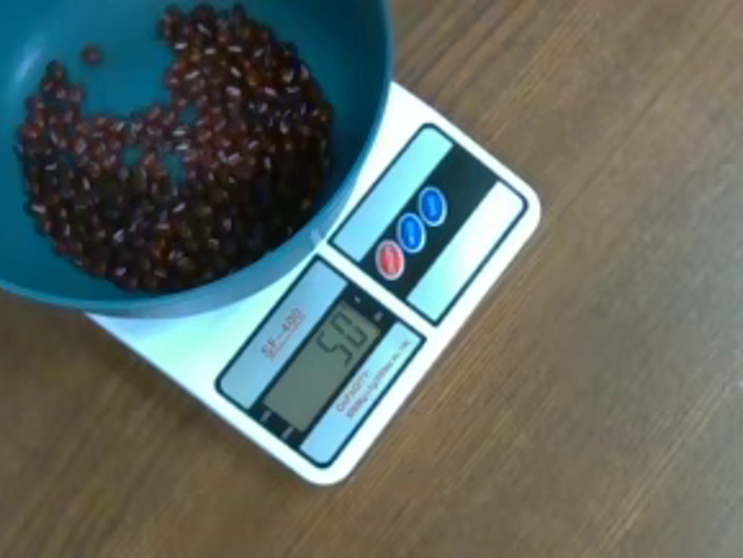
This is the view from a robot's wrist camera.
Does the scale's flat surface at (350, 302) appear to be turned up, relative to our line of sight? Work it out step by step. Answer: Normal (right, down, forward): (0.06, -0.29, -0.96)
Result: Yes
